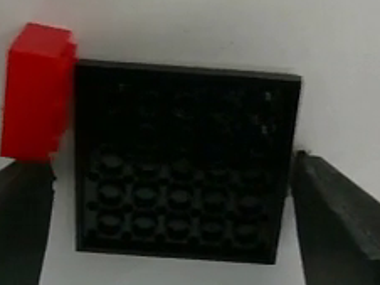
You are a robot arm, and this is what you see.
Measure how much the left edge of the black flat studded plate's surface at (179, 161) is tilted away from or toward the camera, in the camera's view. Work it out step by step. Normal (right, down, forward): [-0.03, 0.47, -0.88]
Result: away by 3°
